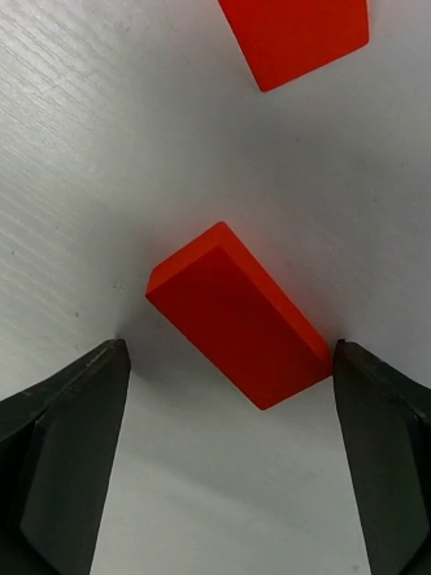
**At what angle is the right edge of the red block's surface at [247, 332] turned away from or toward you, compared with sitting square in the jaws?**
0°

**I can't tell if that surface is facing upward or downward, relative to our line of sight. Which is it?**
Downward

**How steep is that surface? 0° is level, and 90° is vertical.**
1°

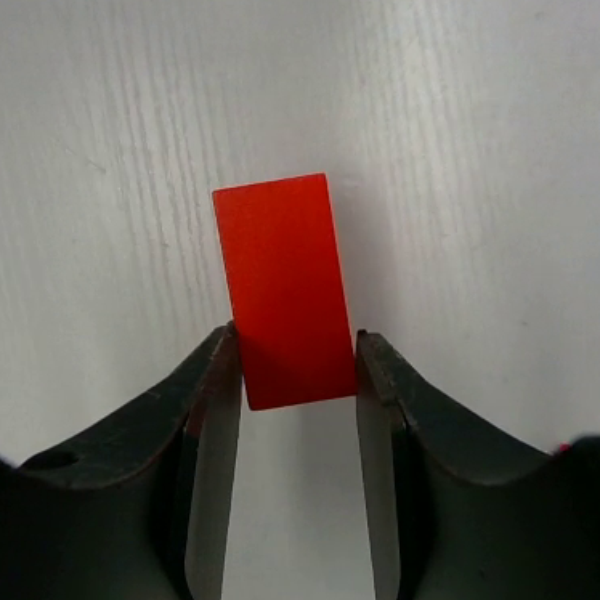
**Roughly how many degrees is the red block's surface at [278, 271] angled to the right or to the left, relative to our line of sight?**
3° to the left

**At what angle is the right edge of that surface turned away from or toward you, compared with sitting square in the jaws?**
0°

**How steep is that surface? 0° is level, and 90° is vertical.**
2°

